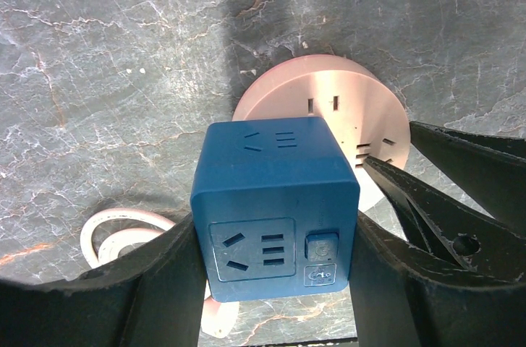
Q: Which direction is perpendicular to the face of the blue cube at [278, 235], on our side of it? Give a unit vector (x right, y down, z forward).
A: [0.04, 0.50, -0.87]
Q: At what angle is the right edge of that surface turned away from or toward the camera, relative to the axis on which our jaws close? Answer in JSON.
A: {"direction": "away", "degrees": 5}
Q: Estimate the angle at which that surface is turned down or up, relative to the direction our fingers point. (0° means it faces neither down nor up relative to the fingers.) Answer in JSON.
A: {"direction": "up", "degrees": 21}
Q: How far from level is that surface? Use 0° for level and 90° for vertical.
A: 4 degrees
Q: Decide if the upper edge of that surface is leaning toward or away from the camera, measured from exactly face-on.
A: toward
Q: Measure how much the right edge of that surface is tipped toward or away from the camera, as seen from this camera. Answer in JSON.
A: {"direction": "away", "degrees": 6}
